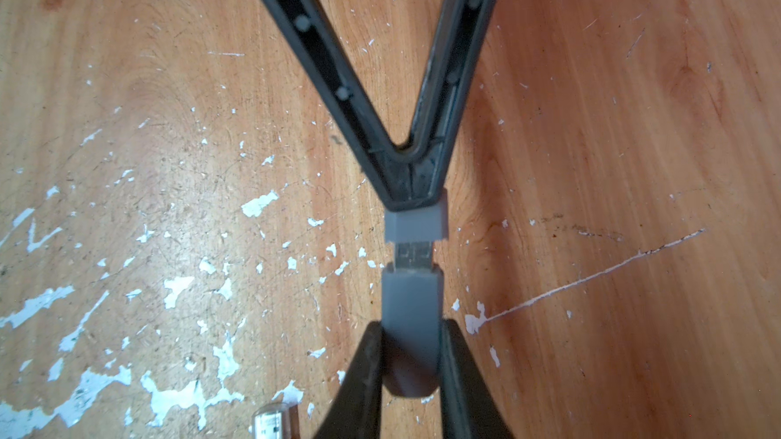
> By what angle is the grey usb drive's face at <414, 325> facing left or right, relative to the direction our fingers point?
5° right
